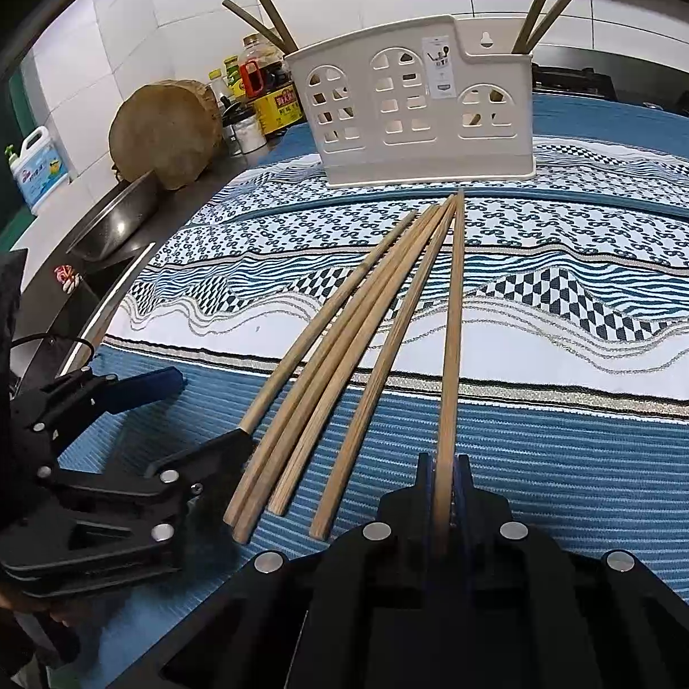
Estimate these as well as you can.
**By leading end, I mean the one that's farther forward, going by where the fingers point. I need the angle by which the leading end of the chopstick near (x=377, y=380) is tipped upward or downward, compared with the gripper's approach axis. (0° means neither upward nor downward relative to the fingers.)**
46 degrees up.

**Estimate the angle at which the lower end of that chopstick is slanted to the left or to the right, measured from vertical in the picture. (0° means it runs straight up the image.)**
22 degrees left.

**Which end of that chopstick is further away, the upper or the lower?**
Upper.

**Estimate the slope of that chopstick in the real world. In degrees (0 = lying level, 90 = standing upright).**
0 degrees.

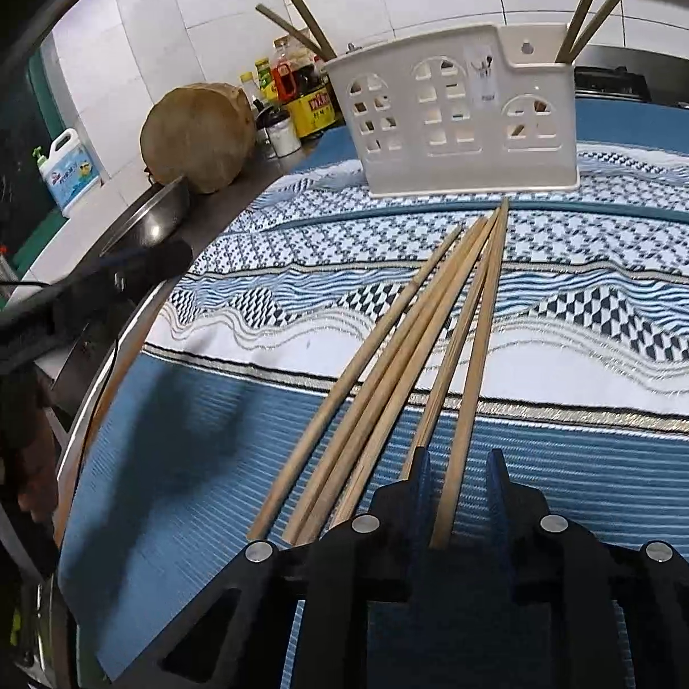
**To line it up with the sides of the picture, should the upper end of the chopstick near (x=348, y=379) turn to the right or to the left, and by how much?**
Turn it 34 degrees left.

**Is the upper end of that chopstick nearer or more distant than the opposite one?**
More distant.

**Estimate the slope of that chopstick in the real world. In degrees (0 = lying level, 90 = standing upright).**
2 degrees.

